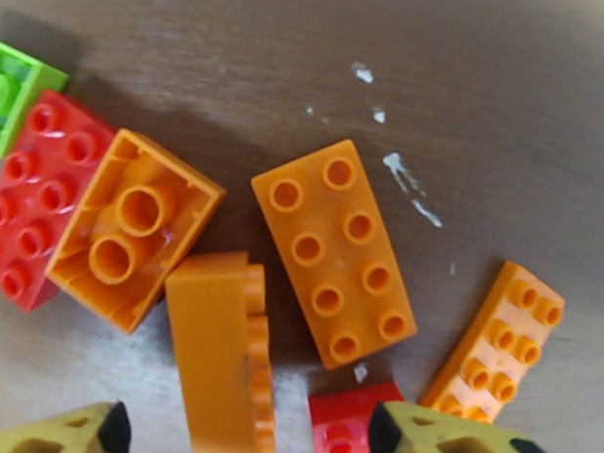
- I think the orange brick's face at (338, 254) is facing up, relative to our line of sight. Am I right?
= no
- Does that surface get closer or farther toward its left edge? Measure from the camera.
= closer
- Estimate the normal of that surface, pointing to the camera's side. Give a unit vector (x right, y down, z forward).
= (0.08, 0.12, -0.99)
